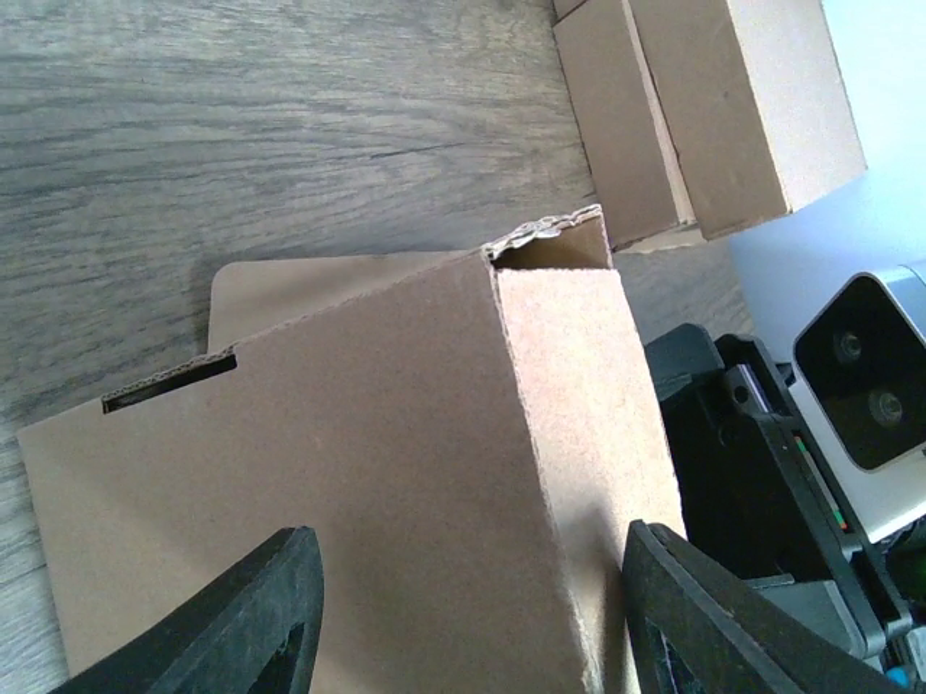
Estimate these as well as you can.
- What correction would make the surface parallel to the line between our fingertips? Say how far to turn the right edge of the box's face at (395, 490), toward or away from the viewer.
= Turn it away from the viewer by 31°.
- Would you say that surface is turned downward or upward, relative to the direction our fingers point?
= Upward.
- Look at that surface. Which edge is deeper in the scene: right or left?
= The left edge.
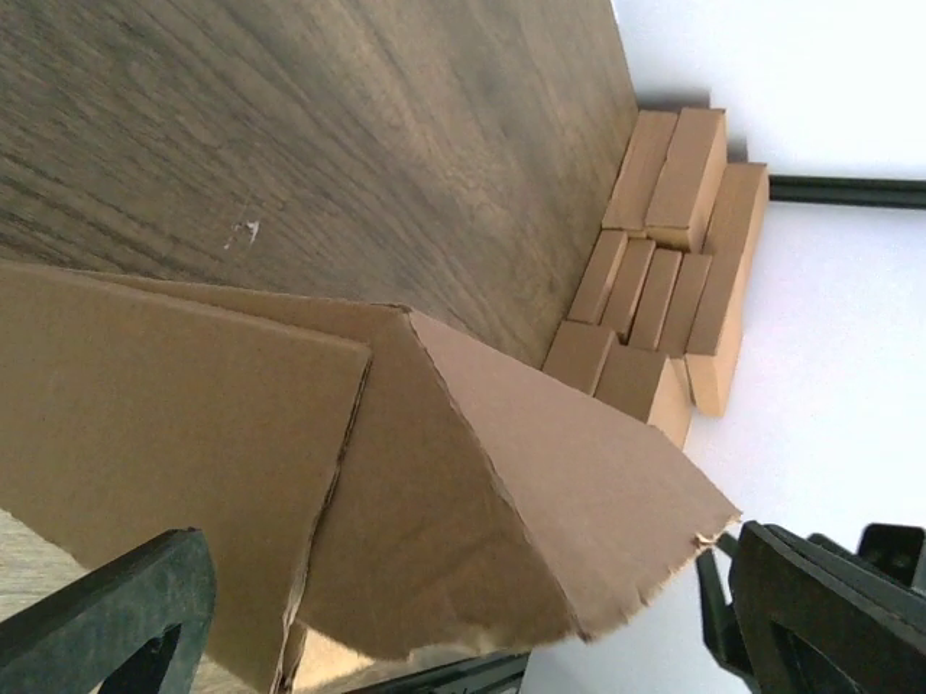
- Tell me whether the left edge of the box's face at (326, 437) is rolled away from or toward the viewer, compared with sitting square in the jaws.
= Away from the viewer.
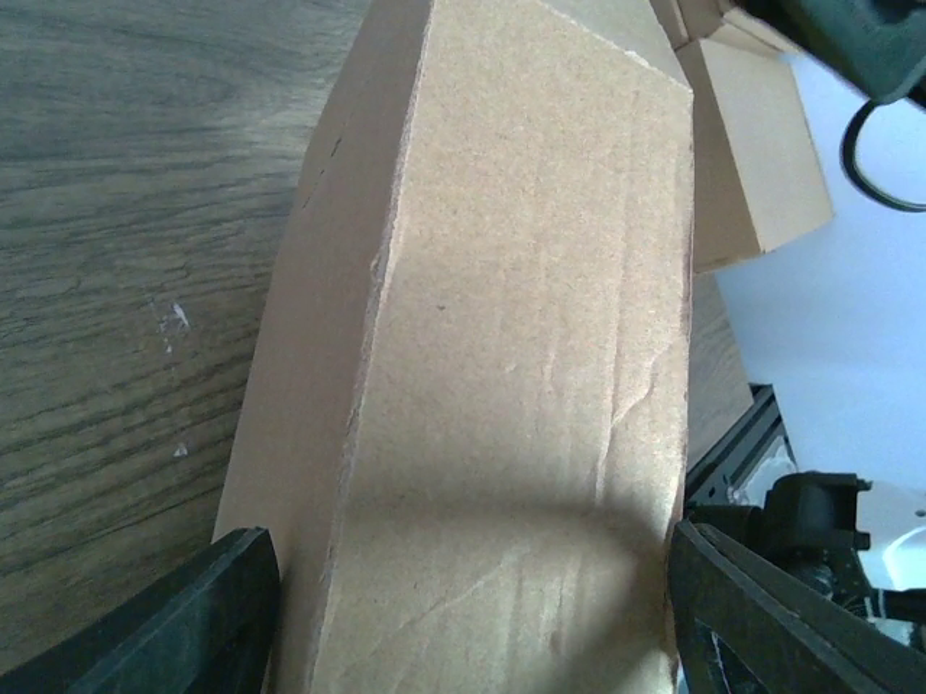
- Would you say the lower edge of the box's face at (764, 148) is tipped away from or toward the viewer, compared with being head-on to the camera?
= Toward the viewer.
